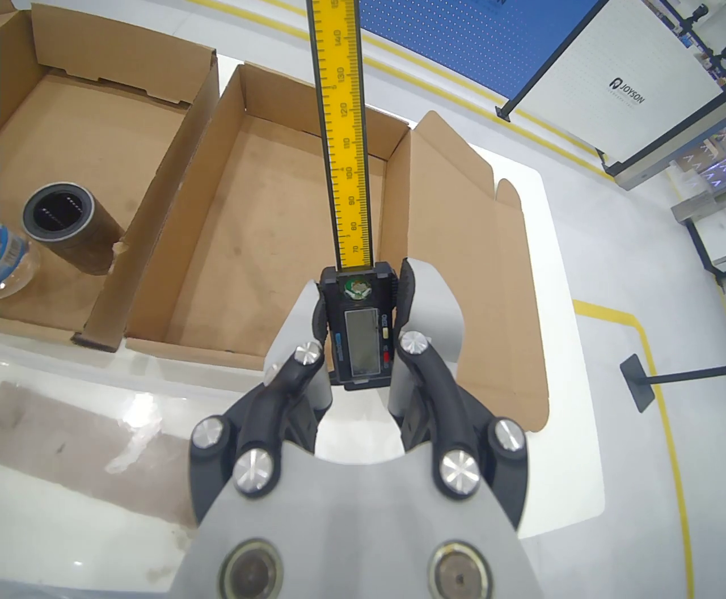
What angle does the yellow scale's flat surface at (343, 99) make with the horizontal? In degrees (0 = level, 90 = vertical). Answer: 49 deg
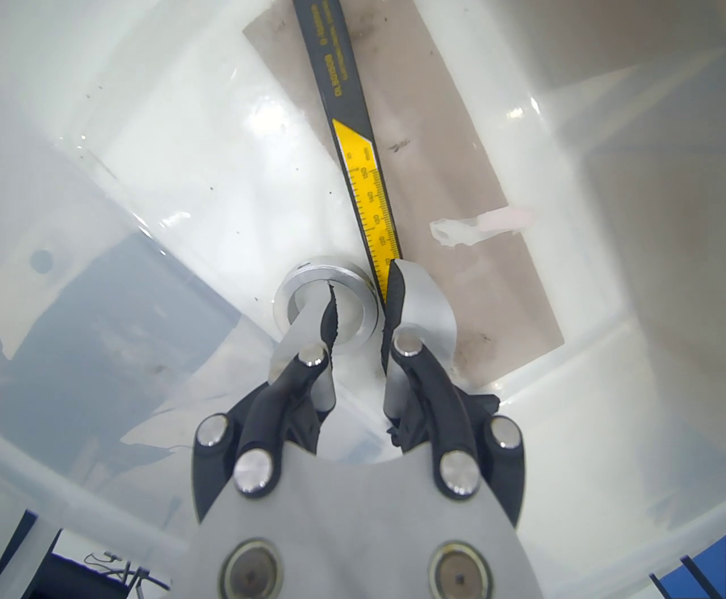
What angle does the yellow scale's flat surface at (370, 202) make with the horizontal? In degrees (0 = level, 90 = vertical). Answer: 7 deg
